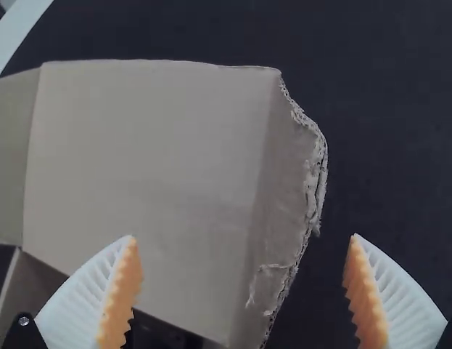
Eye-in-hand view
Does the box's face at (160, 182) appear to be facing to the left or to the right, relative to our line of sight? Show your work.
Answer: Normal (right, down, forward): x=-0.38, y=-0.01, z=-0.92
Result: Left.
